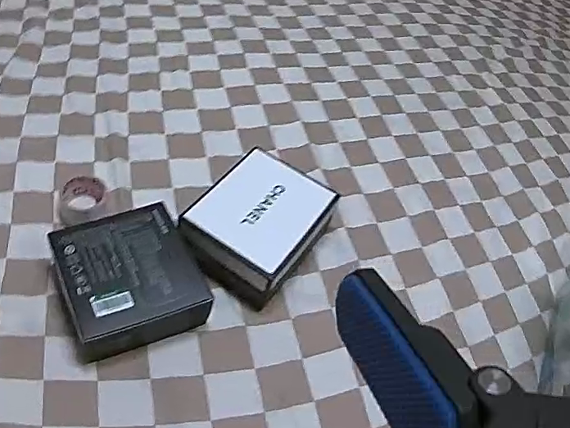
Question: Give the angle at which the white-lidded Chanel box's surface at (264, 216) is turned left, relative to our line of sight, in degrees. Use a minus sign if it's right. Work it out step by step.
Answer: Normal (right, down, forward): (0.20, -0.63, -0.75)
Result: -13

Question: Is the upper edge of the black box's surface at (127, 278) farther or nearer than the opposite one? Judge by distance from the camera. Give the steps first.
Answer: Normal (right, down, forward): (0.24, -0.61, -0.76)
Result: farther

